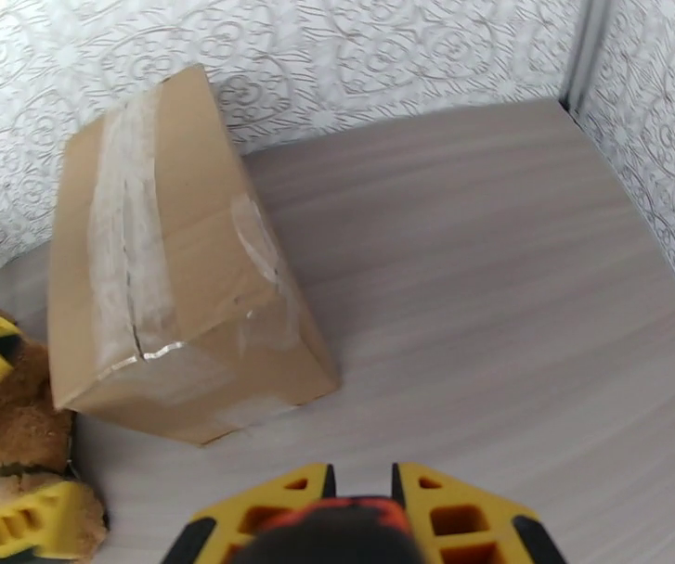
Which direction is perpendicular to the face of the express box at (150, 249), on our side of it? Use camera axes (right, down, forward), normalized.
(-0.14, -0.44, -0.89)

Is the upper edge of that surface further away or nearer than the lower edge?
Further away.

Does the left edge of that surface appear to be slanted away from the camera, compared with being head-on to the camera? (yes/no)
Yes.

